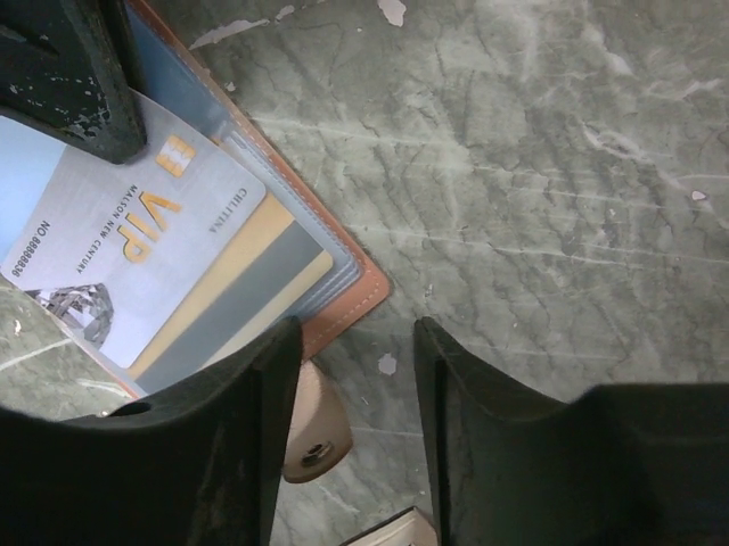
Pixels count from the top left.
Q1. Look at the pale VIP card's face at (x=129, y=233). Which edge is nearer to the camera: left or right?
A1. The right edge

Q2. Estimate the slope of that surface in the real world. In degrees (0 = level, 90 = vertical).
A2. 3°

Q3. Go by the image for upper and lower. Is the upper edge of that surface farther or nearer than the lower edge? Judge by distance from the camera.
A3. Nearer

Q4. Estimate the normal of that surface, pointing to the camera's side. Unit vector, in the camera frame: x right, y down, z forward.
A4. x=-0.09, y=0.32, z=-0.94

